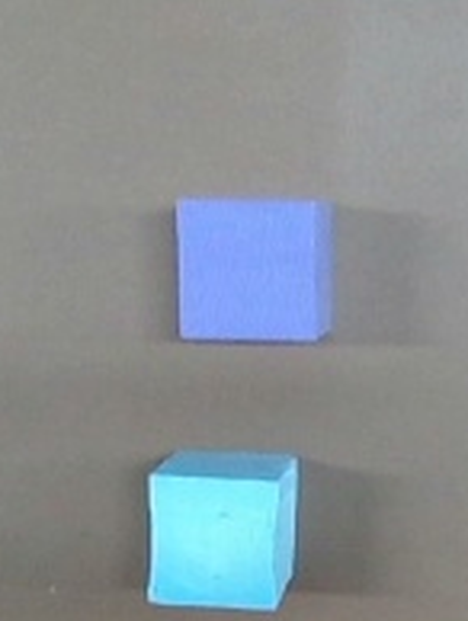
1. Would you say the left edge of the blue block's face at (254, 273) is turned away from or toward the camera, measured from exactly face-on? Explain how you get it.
Normal (right, down, forward): (-0.20, 0.16, -0.97)
Result: away
